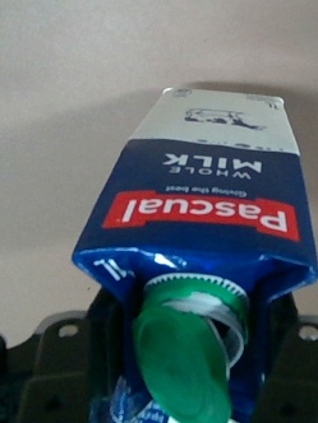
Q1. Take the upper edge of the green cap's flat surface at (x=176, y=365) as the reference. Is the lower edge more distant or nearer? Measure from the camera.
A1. More distant.

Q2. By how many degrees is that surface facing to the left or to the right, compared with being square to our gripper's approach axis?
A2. 20° left.

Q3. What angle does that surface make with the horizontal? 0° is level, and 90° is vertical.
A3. 23°.

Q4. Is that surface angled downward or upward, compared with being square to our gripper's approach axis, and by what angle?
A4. 6° up.

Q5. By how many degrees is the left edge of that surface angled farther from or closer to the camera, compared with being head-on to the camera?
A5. 28° farther.

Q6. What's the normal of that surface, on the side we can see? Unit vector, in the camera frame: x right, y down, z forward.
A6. x=-0.47, y=0.16, z=-0.87

